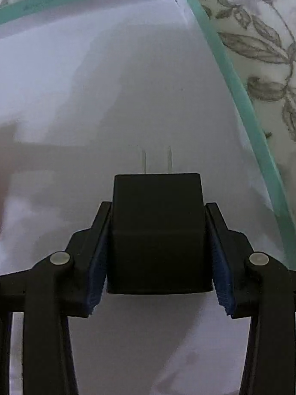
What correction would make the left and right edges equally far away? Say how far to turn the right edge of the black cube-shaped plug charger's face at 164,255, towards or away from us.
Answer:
Turn it 3° towards us.
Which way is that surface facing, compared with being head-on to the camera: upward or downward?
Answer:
Down.
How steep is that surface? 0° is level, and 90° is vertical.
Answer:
20°.
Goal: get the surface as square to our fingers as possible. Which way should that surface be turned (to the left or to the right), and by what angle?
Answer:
Turn it 1° left.
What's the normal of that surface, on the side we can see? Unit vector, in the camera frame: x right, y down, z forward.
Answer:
[-0.01, 0.14, -0.99]
